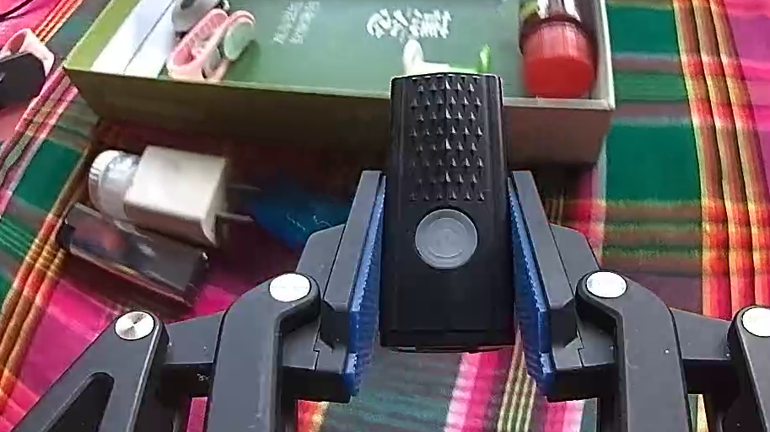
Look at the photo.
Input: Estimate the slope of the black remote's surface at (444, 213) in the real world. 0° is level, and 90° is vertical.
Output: 10°
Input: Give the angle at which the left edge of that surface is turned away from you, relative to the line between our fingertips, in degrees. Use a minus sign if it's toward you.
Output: -3
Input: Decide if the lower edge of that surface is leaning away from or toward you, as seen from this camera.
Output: Toward
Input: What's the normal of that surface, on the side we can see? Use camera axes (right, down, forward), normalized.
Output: x=-0.03, y=-0.38, z=-0.92
